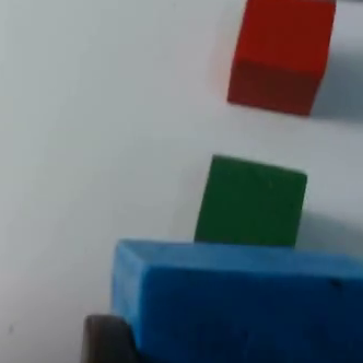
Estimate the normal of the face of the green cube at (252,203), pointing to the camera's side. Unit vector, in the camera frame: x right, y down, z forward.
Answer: (0.02, -0.36, -0.93)
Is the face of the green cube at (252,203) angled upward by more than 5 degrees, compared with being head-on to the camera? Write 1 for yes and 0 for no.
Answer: 1
